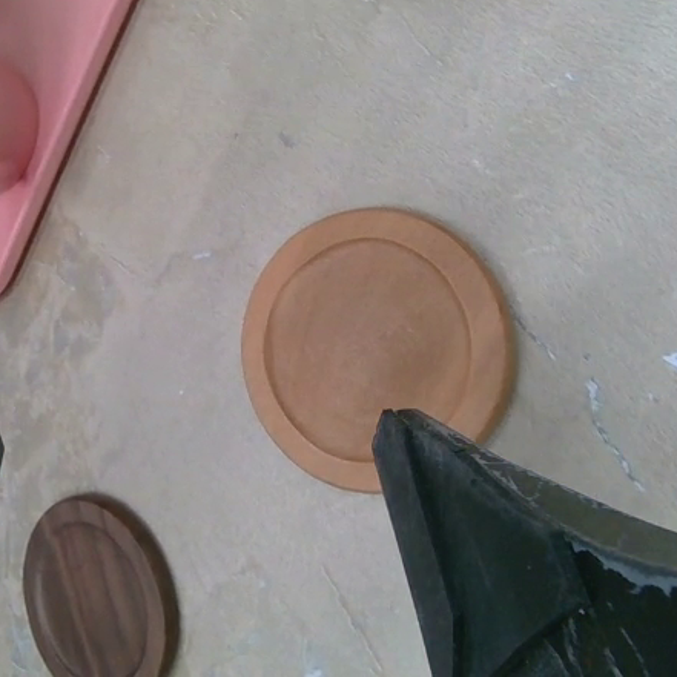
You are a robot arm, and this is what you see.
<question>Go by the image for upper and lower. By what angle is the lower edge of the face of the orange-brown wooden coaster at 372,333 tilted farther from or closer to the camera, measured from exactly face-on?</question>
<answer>farther by 1 degree</answer>
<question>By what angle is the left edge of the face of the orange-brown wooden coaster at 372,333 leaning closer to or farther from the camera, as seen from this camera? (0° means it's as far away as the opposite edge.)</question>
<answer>farther by 24 degrees</answer>
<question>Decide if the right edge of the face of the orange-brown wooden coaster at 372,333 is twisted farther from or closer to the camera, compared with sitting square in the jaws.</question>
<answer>closer</answer>
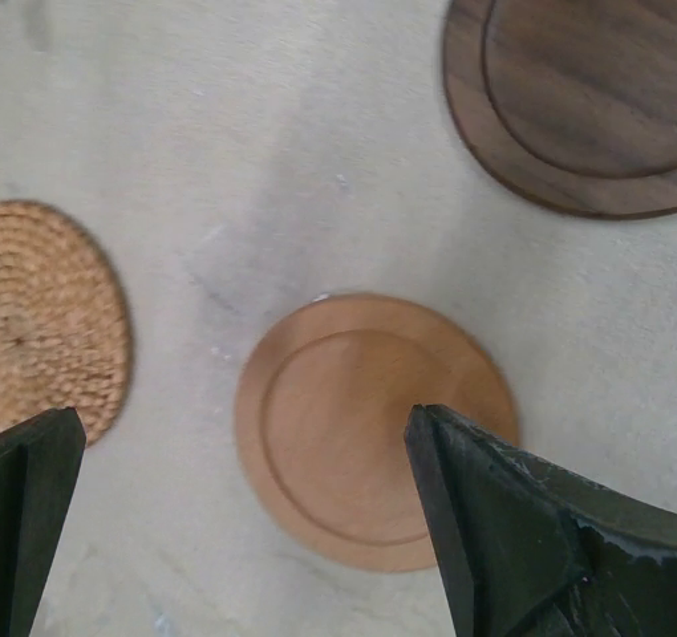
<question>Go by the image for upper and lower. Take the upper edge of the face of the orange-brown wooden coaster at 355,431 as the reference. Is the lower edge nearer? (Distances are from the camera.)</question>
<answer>nope</answer>
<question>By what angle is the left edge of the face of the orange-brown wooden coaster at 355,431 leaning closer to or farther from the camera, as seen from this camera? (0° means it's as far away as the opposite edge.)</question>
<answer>farther by 17 degrees</answer>
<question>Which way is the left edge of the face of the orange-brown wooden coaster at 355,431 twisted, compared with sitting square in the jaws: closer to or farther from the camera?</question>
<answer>farther</answer>
